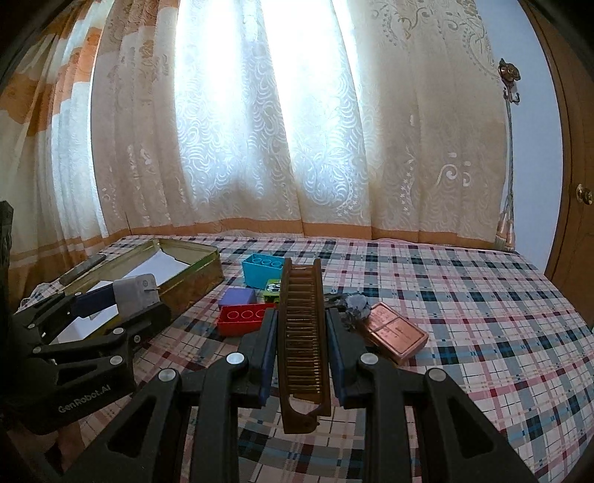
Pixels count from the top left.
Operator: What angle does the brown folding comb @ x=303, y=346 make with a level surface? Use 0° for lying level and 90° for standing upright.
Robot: 22°
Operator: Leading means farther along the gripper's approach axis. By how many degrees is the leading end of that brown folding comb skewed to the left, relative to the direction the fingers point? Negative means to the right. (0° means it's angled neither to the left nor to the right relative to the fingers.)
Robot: 4
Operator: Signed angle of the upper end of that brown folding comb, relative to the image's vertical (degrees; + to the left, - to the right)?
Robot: 4
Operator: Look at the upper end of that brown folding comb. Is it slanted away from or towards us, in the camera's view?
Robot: away
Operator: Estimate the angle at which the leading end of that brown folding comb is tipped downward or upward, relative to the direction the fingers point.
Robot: up by 32°
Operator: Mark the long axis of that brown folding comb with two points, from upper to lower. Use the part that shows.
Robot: x=296, y=258 and x=310, y=433
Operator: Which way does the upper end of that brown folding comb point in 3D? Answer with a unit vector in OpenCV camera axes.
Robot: x=-0.06, y=-0.68, z=0.73
